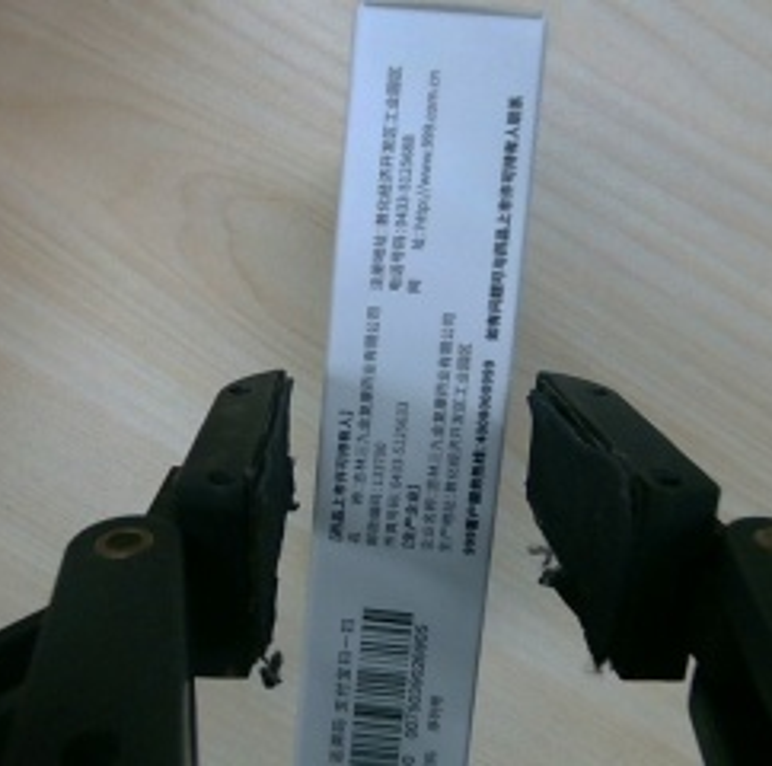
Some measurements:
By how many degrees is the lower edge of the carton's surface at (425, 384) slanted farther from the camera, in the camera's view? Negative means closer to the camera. 5
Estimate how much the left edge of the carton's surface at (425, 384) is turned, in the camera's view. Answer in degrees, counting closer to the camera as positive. 6
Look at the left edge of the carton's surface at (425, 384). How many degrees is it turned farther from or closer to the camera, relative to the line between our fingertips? farther by 1 deg
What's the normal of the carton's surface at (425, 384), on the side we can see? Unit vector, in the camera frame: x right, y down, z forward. (0.05, 0.09, -0.99)
